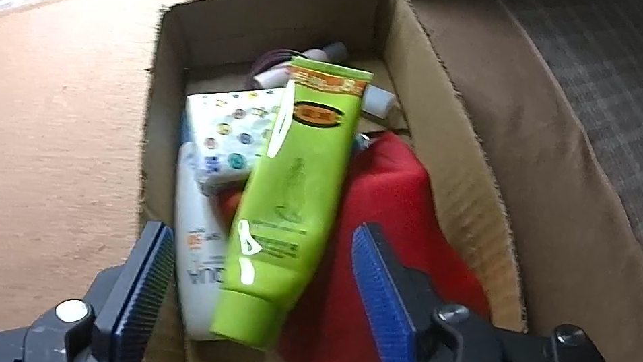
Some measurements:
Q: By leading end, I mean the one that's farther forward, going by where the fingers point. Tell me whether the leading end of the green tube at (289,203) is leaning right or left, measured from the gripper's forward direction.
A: Right
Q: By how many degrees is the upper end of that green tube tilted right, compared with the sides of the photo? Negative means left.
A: 18
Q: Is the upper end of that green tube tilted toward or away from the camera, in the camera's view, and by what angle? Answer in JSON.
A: {"direction": "away", "degrees": 29}
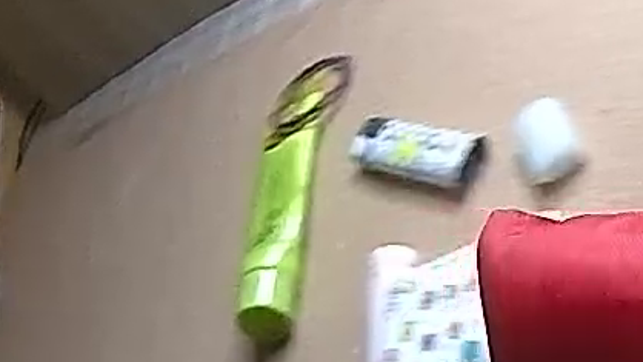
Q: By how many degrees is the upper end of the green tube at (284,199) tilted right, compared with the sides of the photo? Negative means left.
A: 11
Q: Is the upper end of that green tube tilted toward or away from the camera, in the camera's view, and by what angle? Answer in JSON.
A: {"direction": "away", "degrees": 43}
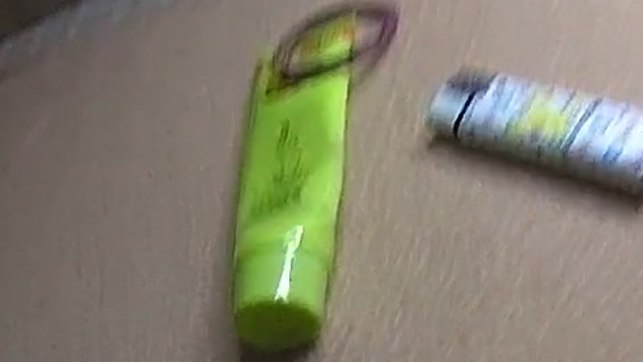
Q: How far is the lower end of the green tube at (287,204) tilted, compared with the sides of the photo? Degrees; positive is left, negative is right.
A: 4
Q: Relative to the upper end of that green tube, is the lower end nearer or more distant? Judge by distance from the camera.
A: Nearer
